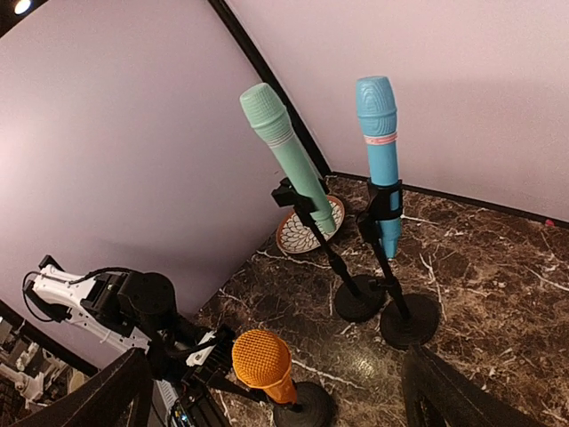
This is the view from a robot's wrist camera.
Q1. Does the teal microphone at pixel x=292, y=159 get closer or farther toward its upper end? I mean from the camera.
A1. Closer

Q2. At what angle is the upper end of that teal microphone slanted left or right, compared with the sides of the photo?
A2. 31° left

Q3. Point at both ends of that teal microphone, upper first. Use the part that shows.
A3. x=249, y=88 and x=334, y=231

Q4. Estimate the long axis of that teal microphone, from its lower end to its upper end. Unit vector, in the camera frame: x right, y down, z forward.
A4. [-0.46, -0.66, -0.59]

